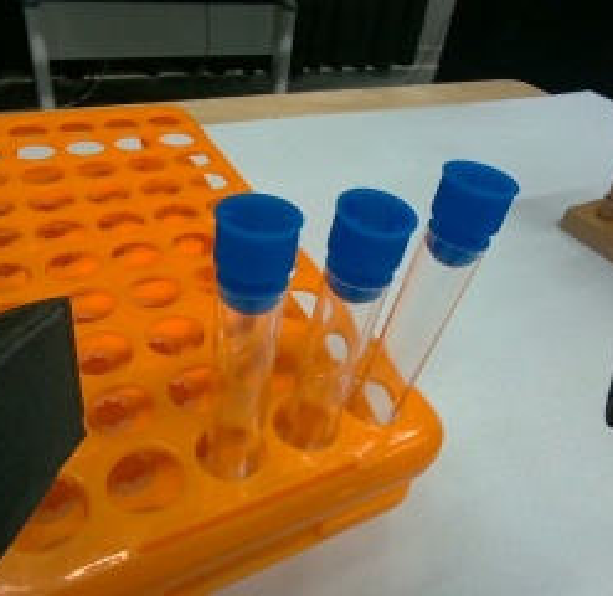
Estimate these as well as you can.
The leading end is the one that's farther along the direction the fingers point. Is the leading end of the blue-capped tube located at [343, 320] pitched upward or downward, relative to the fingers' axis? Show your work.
Ends: lower [303, 449]; upper [383, 192]
Axis, upper to lower (right, down, forward): (-0.17, 0.71, 0.68)
Fingers: (-0.02, -0.30, 0.95)
Result: Down.
